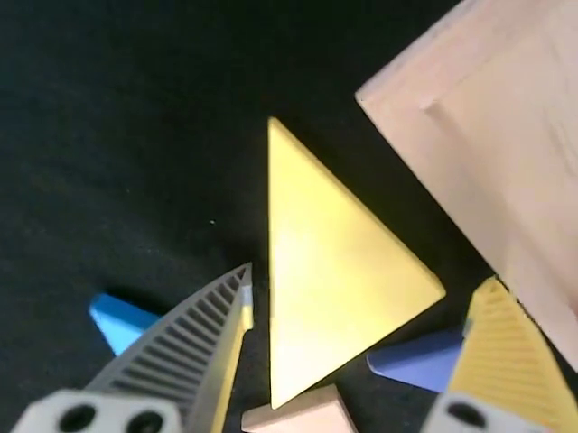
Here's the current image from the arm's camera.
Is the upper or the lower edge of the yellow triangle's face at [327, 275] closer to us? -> The upper edge.
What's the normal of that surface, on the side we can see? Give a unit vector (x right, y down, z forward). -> [0.03, 0.48, -0.88]
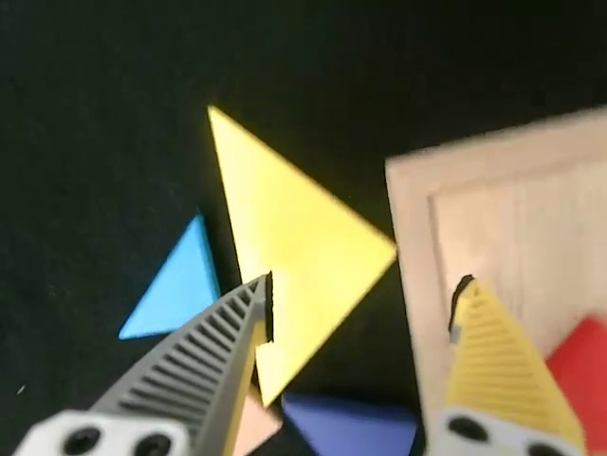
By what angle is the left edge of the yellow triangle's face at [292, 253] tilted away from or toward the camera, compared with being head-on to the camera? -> 0°.
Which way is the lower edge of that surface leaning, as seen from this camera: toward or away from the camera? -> Away from the camera.
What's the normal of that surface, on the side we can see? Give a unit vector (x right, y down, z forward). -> [0.03, 0.27, -0.96]
